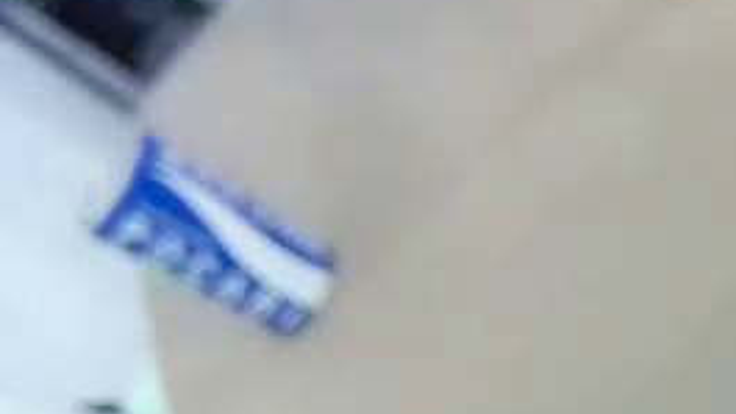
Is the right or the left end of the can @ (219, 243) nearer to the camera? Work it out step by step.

Ends: right (322, 306); left (116, 179)
Axis, left to right (right, down, forward): (0.68, 0.51, 0.52)
Result: Left.

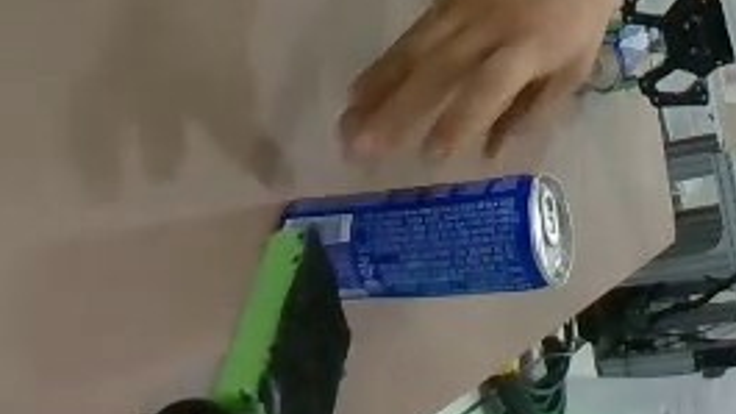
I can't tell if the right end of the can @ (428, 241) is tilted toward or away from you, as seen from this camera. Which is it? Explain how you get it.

Ends: right (572, 232); left (283, 246)
Axis, left to right (right, down, forward): (0.87, -0.06, -0.48)
Result: Toward.

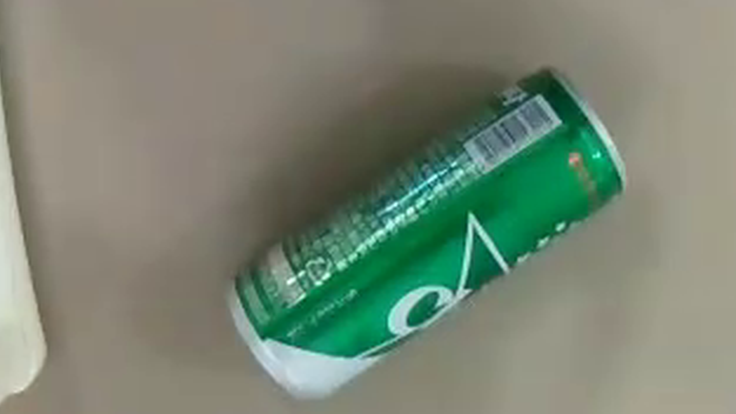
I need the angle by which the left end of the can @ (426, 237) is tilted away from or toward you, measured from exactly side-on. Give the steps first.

Ends: left (255, 359); right (600, 120)
Axis, right to left (right, down, forward): (-0.82, 0.57, 0.07)
Result: 2 deg away.

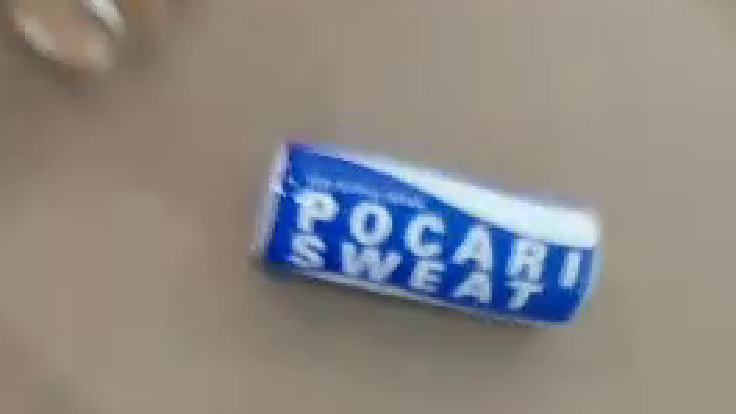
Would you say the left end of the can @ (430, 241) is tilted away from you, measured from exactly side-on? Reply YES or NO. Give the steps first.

Ends: left (263, 204); right (596, 282)
Axis, right to left (right, down, forward): (-0.96, -0.22, -0.15)
Result: NO

